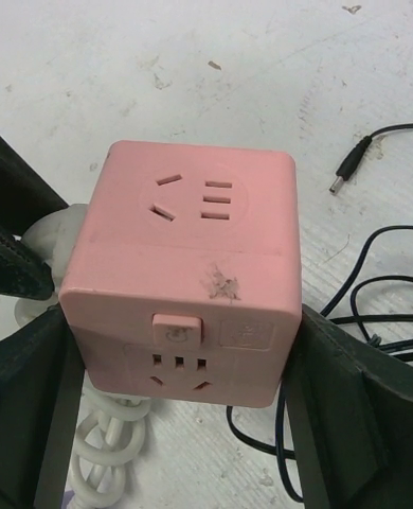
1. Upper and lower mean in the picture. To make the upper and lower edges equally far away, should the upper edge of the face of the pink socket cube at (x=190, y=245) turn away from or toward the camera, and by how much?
turn it 41° toward the camera
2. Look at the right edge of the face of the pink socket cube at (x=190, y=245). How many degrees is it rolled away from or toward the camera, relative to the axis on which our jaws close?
1° toward
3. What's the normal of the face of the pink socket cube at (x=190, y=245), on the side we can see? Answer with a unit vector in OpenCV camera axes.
[0.02, -0.64, -0.77]
